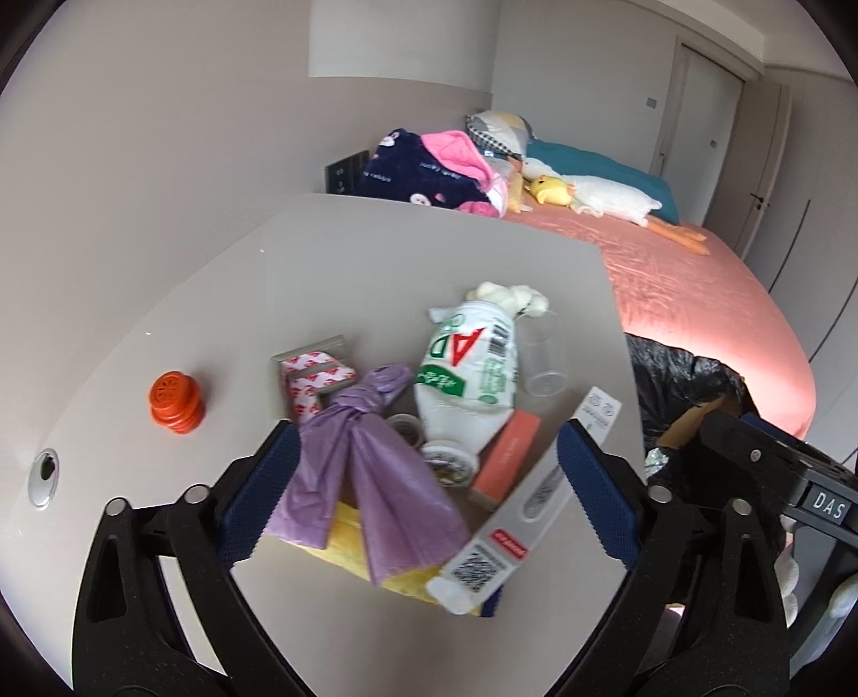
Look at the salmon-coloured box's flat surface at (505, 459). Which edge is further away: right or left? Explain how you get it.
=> Normal (right, down, forward): (0.15, -0.65, -0.74)
Result: the right edge
